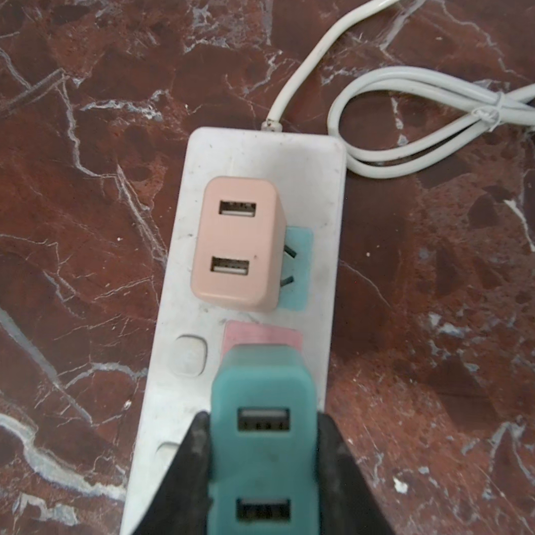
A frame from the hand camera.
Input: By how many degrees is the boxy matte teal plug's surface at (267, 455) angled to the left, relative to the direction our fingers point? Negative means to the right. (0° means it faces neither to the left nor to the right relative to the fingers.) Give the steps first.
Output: Normal (right, down, forward): (0.01, -0.08, -1.00)
Fingers: (-0.03, -0.53, 0.85)
Result: 2
